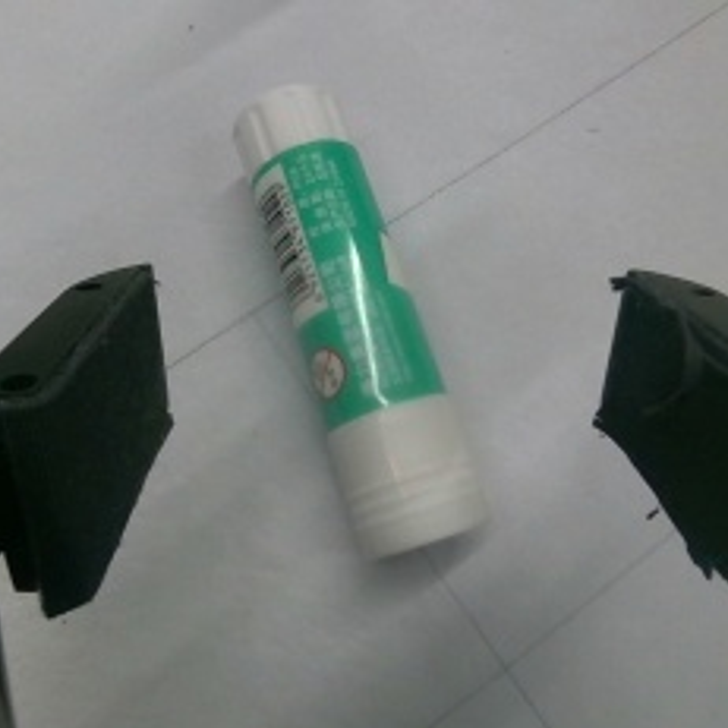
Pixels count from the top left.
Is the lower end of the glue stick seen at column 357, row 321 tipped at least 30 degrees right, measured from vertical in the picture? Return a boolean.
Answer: false
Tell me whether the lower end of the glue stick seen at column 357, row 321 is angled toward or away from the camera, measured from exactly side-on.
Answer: toward the camera
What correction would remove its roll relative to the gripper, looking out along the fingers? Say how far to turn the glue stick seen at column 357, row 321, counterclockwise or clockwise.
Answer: turn it clockwise by 21 degrees
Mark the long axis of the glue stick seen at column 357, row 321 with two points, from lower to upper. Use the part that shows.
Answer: column 437, row 543 and column 273, row 89
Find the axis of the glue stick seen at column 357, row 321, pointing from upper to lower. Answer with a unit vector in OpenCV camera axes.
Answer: (0.33, 0.93, -0.17)
